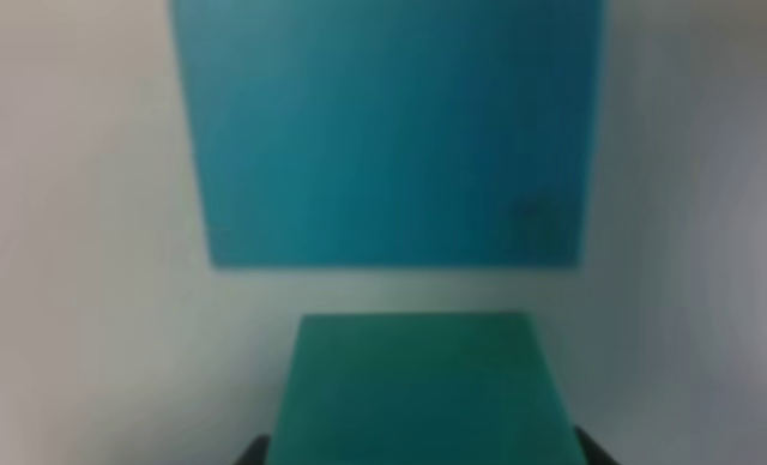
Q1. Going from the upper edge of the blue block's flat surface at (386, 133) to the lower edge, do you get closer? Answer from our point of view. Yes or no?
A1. no

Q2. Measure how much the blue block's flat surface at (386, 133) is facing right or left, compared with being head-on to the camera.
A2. 3° right

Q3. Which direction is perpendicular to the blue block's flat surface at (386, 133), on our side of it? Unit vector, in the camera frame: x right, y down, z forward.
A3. x=0.05, y=0.31, z=-0.95

